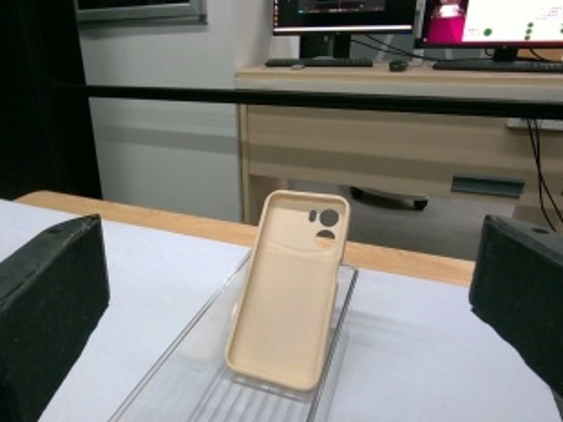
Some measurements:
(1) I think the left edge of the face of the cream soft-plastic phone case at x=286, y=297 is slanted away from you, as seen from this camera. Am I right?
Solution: Yep
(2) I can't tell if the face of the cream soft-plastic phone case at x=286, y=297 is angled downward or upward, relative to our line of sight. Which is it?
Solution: Up
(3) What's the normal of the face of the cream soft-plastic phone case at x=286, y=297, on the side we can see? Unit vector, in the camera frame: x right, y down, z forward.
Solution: x=-0.18, y=-0.46, z=-0.87
